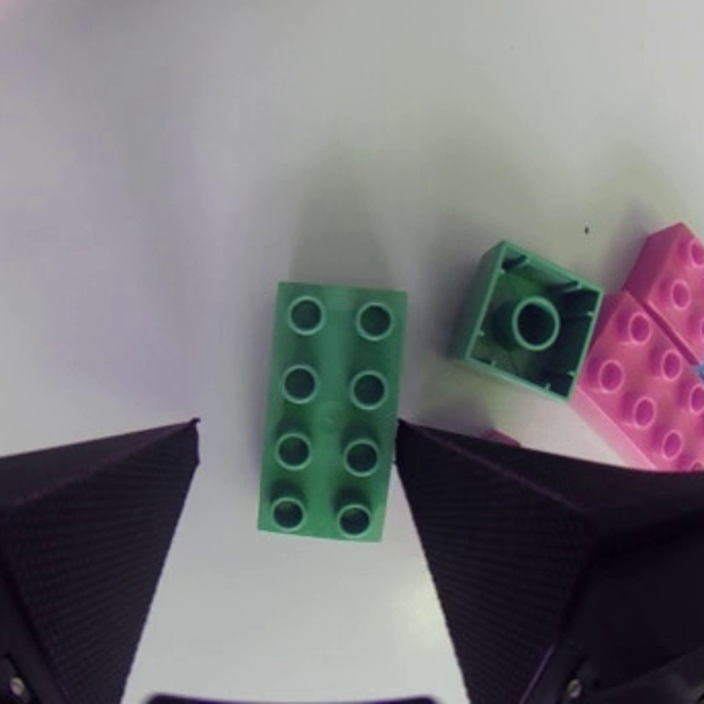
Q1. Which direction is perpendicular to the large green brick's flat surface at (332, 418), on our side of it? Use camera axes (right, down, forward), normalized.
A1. (0.01, 0.00, -1.00)

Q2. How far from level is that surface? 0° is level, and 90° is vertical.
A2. 1 degree

